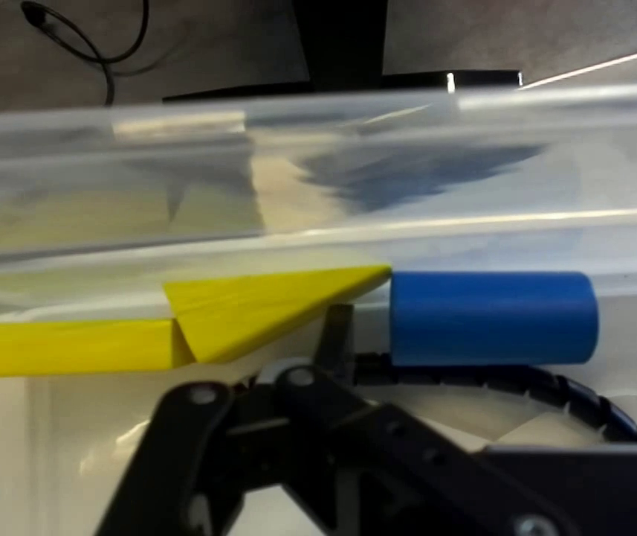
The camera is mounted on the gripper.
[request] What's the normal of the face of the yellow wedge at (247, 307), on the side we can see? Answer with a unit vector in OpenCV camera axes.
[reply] (0.03, 0.03, -1.00)
